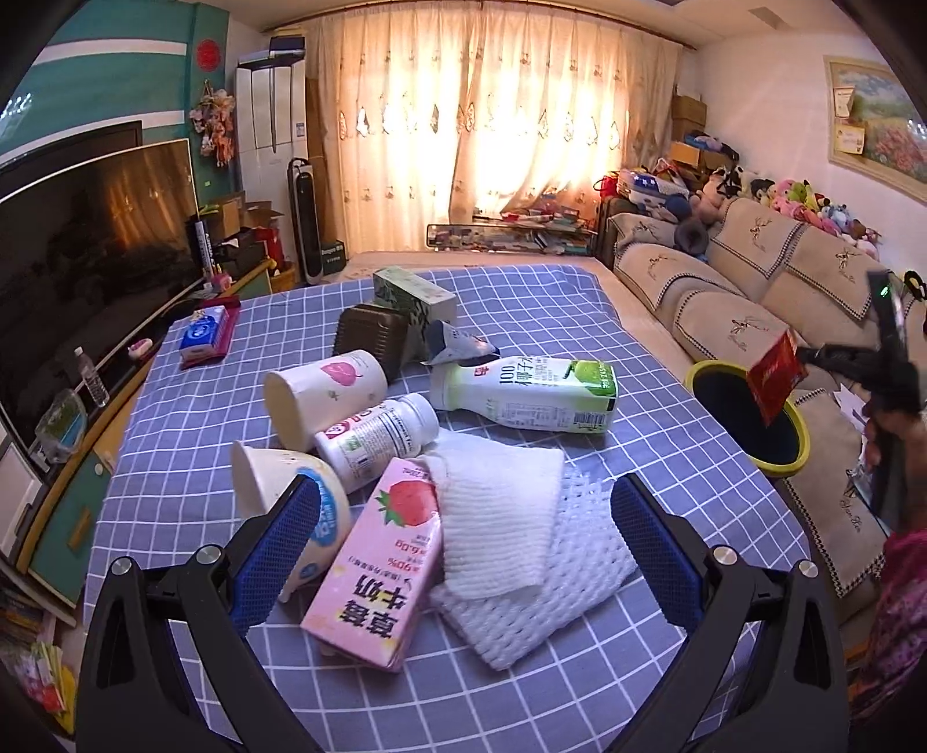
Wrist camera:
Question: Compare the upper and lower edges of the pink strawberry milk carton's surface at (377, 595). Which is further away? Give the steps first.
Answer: Normal (right, down, forward): (0.01, -0.80, -0.59)
Result: Upper.

